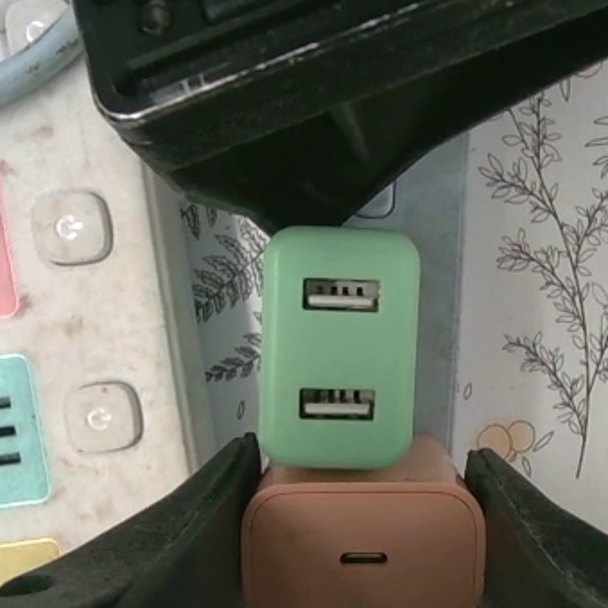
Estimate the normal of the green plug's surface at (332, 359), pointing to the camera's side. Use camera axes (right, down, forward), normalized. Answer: [-0.06, 0.03, -1.00]
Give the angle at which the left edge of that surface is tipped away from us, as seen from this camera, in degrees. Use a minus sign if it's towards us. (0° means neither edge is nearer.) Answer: 1
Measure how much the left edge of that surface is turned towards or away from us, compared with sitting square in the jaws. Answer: 3 degrees towards
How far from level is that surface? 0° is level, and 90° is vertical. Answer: 2 degrees
